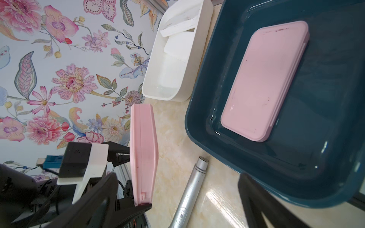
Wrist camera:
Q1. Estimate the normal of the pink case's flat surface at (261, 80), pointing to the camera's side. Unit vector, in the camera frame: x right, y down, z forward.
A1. (-0.72, -0.20, -0.67)

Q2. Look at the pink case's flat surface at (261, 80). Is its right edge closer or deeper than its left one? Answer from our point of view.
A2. Closer.

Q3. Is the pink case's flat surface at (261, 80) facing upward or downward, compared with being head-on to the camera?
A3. Up.

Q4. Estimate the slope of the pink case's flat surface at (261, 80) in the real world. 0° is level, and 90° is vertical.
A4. 1°.

